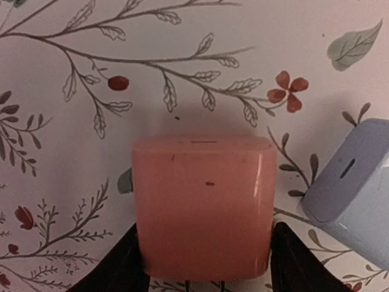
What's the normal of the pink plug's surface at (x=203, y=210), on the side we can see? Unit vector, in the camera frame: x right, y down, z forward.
x=-0.09, y=0.18, z=-0.98
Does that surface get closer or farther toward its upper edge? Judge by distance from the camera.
Closer
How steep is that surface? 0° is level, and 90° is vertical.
1 deg
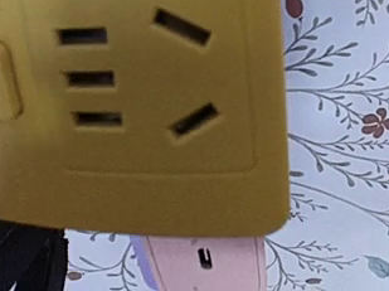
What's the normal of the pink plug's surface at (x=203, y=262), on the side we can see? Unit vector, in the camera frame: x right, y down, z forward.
x=-0.07, y=0.59, z=-0.81
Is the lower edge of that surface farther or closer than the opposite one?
Farther
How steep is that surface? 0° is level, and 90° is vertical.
2 deg
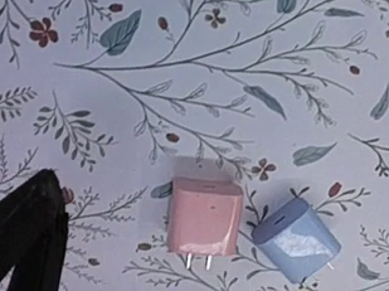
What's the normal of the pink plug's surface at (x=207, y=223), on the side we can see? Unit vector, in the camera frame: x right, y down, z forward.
x=0.10, y=0.22, z=-0.97
